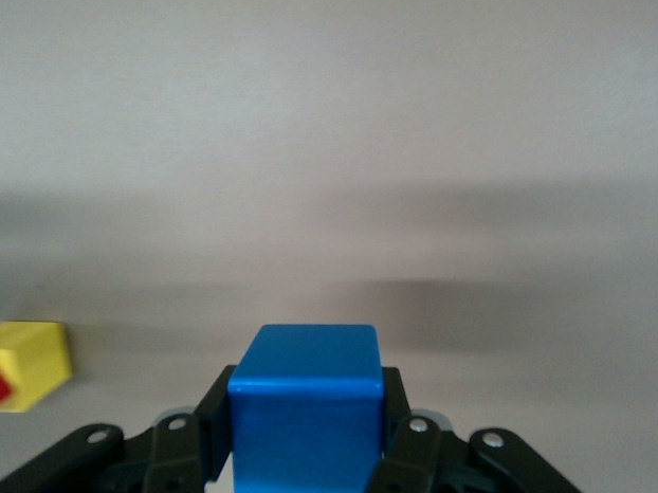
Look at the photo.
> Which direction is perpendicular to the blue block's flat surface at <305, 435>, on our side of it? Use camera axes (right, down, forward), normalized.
[-0.05, 0.17, -0.98]
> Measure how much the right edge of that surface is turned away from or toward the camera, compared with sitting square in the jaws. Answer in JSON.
{"direction": "toward", "degrees": 2}
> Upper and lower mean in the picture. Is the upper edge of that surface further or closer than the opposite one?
closer
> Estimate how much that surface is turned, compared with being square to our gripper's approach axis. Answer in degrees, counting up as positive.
-2
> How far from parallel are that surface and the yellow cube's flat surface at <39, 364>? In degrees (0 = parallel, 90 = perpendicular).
87 degrees
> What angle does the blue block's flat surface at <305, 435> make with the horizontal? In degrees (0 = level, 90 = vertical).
5 degrees
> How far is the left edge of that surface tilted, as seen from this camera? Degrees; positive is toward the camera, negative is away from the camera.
-7
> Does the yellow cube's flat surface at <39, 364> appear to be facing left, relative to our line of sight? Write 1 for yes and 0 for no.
0
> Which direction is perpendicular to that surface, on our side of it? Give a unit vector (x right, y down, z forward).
[0.99, -0.04, -0.12]
